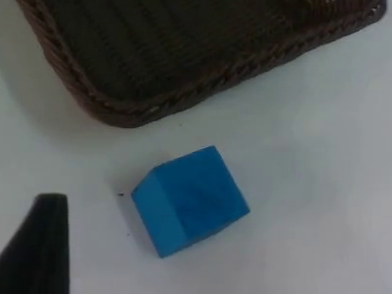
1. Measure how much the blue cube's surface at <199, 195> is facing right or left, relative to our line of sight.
21° right
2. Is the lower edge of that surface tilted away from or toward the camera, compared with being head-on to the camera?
toward the camera
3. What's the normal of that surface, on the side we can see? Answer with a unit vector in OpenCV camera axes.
[0.33, -0.40, -0.85]
